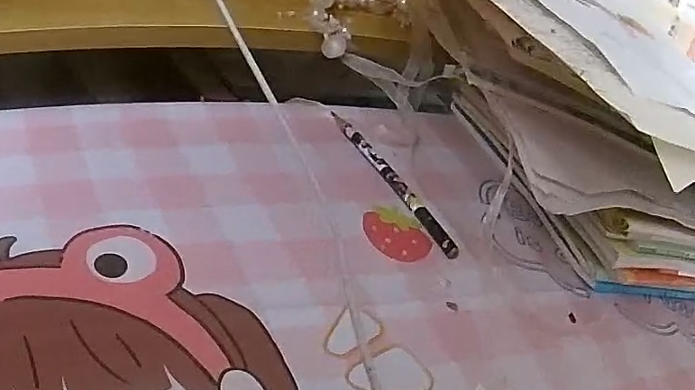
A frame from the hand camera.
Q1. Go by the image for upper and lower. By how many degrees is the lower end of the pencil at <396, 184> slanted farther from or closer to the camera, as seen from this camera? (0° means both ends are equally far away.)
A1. 39° closer to the camera

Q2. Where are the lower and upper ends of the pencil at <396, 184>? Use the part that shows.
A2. <456, 257> and <332, 114>

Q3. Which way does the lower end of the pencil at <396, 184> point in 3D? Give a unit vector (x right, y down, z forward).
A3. x=0.49, y=0.59, z=-0.64

